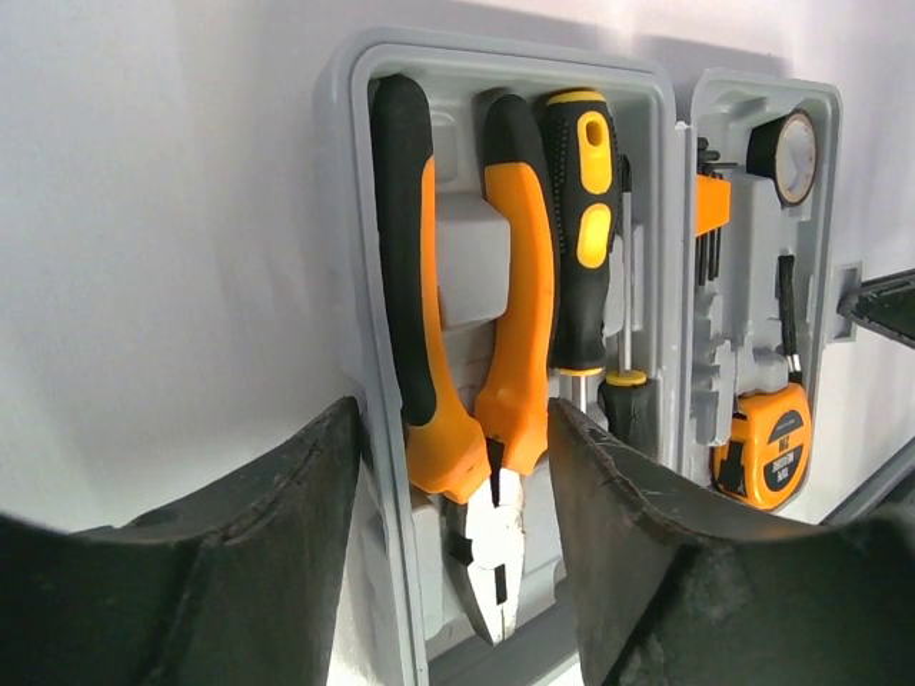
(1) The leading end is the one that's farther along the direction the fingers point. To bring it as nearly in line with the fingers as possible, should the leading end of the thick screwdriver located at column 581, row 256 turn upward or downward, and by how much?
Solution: Turn it down by 59°
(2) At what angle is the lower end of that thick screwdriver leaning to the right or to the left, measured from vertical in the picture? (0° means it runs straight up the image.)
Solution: Left by 1°
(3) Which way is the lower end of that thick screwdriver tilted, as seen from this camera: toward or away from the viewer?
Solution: Away
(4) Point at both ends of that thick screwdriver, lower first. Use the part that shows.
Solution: column 577, row 410 and column 584, row 89
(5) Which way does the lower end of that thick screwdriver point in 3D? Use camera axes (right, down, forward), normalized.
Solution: x=0.05, y=0.95, z=0.32
